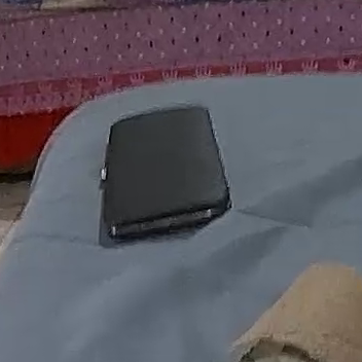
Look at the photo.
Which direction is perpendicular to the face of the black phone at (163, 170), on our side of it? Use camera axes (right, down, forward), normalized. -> (-0.16, -0.85, -0.51)
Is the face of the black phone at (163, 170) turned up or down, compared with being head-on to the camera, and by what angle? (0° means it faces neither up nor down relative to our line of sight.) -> 60 degrees up
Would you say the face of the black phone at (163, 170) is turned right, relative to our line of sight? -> No
